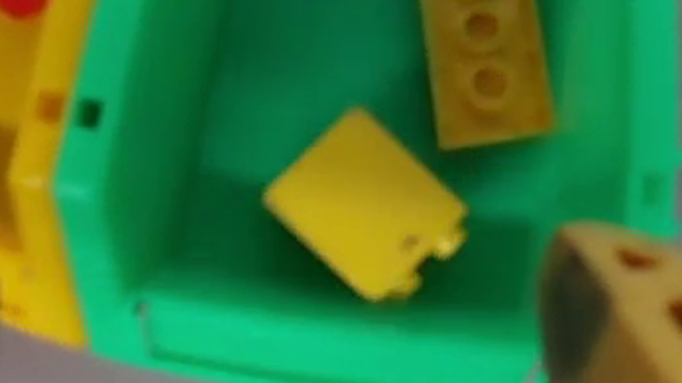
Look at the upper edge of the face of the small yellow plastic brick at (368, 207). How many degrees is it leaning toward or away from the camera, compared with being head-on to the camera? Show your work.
Normal (right, down, forward): x=-0.02, y=-0.06, z=-1.00
Result: 2° away from the camera
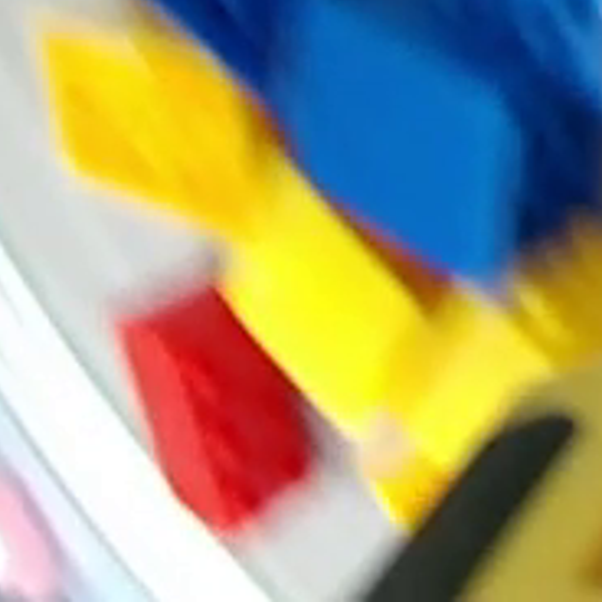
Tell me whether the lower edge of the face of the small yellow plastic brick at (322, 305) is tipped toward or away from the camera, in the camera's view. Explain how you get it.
Normal (right, down, forward): x=-0.68, y=0.40, z=-0.62
Result: away from the camera
